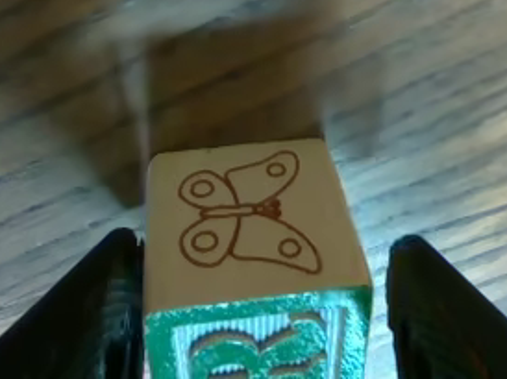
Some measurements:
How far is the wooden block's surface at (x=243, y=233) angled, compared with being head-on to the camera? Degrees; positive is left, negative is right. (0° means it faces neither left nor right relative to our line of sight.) 0
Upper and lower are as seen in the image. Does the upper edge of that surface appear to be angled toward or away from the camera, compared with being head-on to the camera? Away from the camera
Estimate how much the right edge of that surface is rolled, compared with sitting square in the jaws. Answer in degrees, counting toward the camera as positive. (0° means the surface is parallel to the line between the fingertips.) -2
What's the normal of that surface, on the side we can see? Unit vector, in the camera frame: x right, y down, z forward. x=0.02, y=-0.70, z=-0.72
